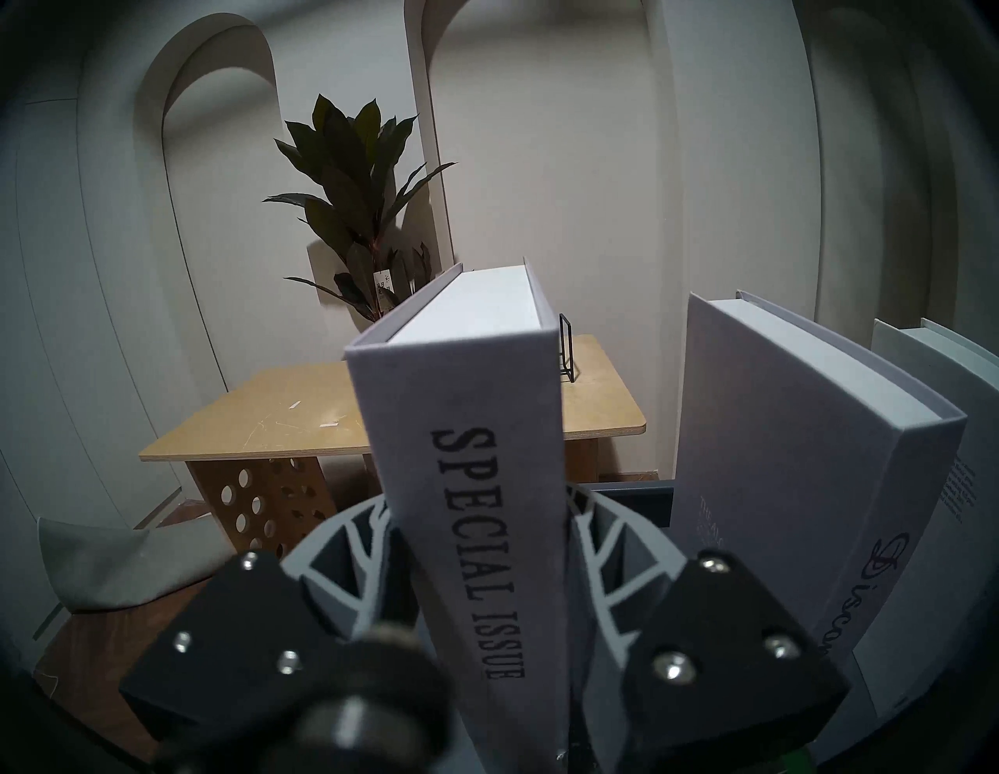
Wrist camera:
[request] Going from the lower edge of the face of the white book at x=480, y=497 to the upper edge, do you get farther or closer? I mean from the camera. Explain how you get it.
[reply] Normal (right, down, forward): [-0.01, 0.38, -0.92]
Result: Closer
